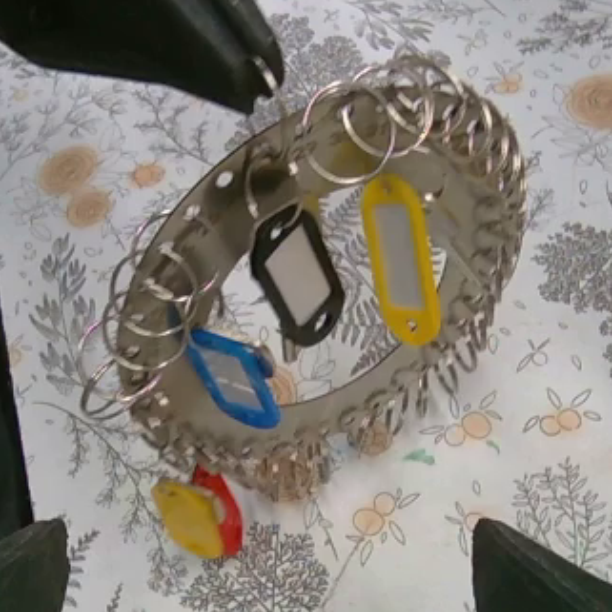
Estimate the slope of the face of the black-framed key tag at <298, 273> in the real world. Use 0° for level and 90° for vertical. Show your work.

Normal (right, down, forward): x=0.39, y=0.31, z=-0.87
Up: x=-0.20, y=-0.61, z=-0.77
Result: 66 degrees

